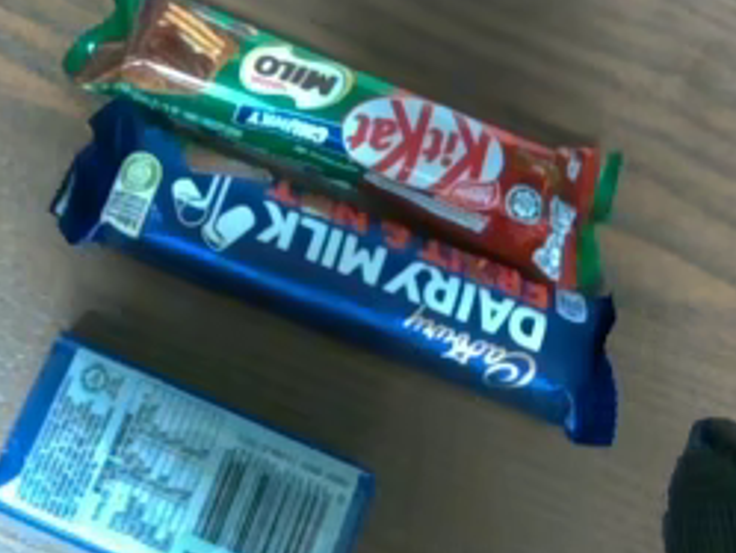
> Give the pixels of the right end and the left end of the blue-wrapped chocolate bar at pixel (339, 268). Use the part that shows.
(631, 384) and (72, 161)
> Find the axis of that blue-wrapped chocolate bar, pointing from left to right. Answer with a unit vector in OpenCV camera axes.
x=0.91, y=0.36, z=0.20
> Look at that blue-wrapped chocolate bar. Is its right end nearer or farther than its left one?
farther
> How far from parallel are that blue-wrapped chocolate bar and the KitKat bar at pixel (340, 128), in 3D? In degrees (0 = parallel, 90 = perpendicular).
2 degrees
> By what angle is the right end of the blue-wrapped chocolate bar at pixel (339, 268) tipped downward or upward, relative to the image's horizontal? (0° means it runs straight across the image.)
22 degrees downward
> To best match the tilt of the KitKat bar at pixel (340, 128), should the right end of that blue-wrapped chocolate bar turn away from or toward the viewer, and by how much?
turn it 1 degree toward the viewer
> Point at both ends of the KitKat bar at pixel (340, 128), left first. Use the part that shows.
(83, 13) and (613, 249)
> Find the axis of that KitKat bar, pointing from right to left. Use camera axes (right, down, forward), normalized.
x=-0.90, y=-0.39, z=-0.19
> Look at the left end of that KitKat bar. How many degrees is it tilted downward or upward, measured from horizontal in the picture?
24 degrees upward
